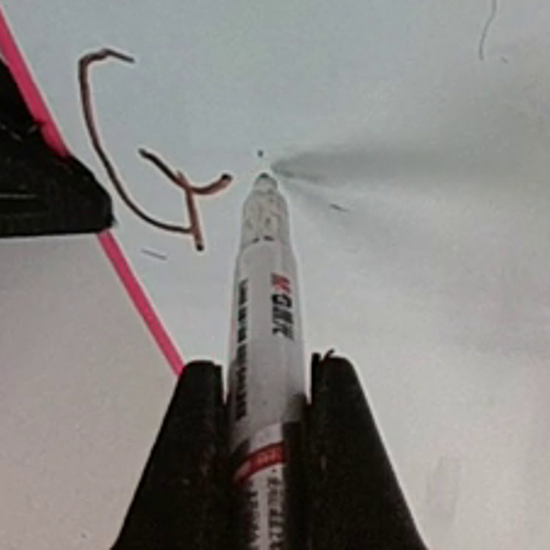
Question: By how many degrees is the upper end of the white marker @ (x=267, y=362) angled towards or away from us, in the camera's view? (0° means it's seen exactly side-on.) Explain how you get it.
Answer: Ends: upper (x=272, y=176); lower (x=262, y=549)
Axis, lower to upper (right, down, forward): x=0.01, y=-0.50, z=0.86
Result: away by 58°

